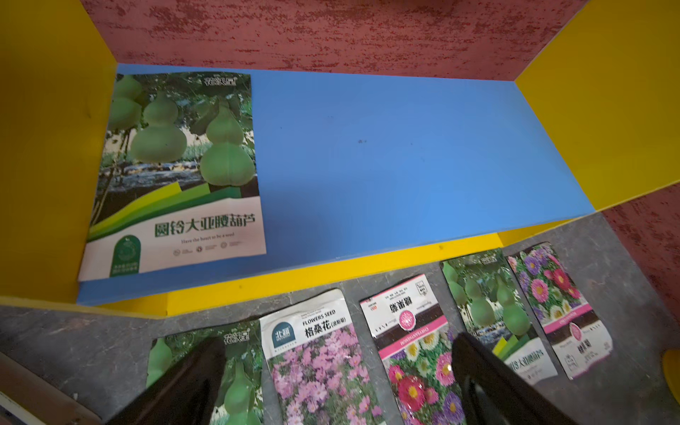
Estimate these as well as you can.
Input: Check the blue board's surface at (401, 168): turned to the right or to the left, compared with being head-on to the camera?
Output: right
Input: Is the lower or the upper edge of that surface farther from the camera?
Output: upper
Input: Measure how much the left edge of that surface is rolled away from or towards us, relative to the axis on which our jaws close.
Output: 13° towards
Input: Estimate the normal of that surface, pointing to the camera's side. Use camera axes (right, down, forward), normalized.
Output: (0.23, -0.40, -0.89)
